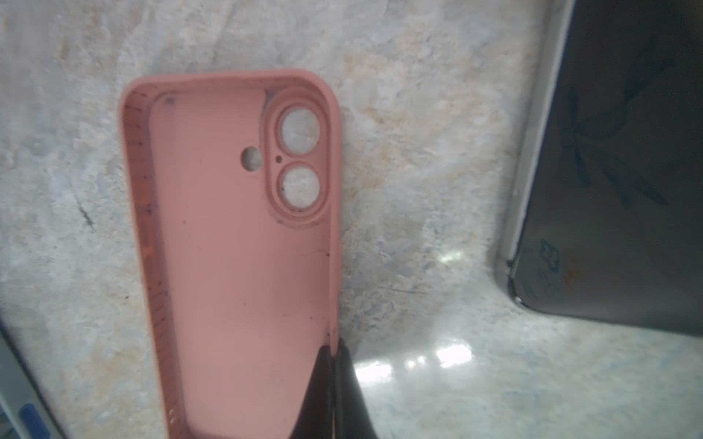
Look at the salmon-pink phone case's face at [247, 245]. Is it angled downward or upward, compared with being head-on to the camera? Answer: Downward
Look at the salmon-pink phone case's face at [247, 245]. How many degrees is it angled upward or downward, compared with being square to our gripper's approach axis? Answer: Upward by 15 degrees
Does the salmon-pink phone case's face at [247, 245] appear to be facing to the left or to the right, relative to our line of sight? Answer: To the left
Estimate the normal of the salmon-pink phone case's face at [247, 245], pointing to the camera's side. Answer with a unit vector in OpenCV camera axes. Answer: x=-0.09, y=0.20, z=-0.98
